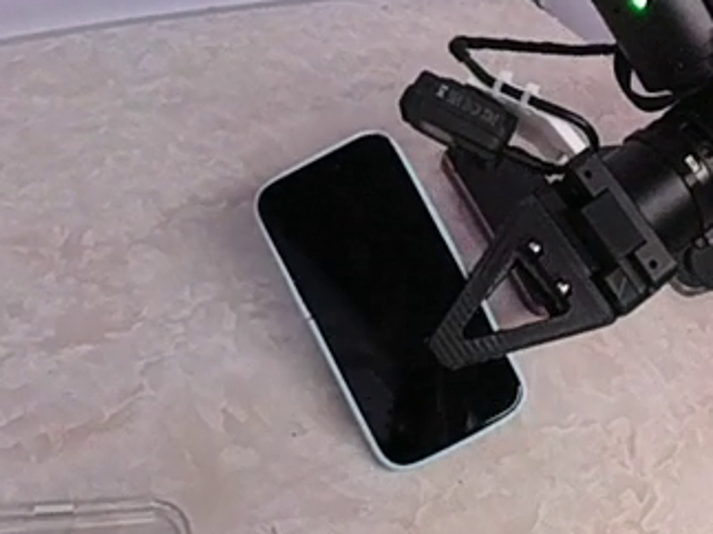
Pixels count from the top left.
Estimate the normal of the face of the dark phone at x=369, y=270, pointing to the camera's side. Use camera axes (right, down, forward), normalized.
x=-0.07, y=-0.13, z=-0.99
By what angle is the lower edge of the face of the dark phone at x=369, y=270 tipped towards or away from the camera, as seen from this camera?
towards by 7 degrees
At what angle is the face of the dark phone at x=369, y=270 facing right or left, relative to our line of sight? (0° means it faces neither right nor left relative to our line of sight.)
left by 3 degrees
